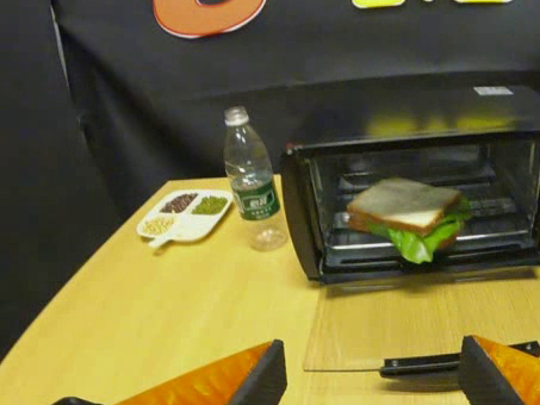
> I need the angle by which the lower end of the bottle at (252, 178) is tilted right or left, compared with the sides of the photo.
15° right.
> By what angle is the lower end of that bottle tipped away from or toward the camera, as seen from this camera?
12° away.
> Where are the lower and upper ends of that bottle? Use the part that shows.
(272, 249) and (235, 107)
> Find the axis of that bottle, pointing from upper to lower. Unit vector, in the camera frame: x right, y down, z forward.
x=0.23, y=0.94, z=0.27
